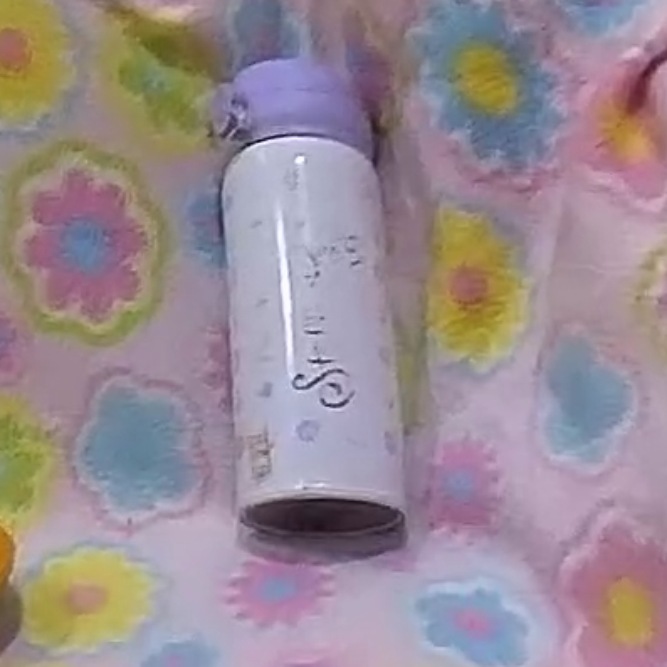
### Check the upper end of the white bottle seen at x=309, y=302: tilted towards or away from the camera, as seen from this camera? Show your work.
Ends: upper x=288, y=60; lower x=318, y=548
Axis, lower to upper (right, down, forward): (-0.03, -0.91, 0.41)
Result: away

